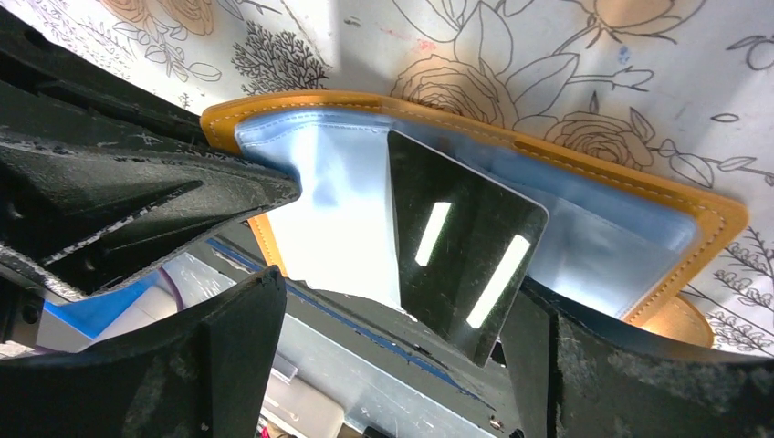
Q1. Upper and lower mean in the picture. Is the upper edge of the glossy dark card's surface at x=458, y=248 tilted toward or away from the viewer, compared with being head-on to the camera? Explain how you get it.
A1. Normal (right, down, forward): x=-0.68, y=0.41, z=-0.61
Result: toward

